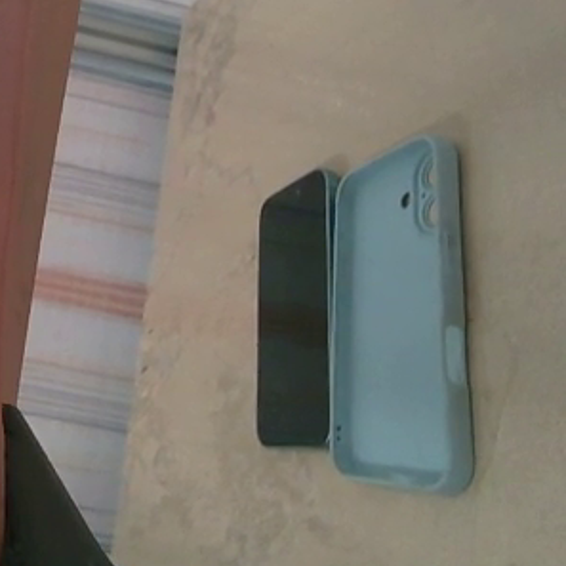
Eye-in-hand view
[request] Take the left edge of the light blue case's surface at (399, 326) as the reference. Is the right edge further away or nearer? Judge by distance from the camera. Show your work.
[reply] Normal (right, down, forward): [-0.86, -0.18, -0.48]
Result: nearer
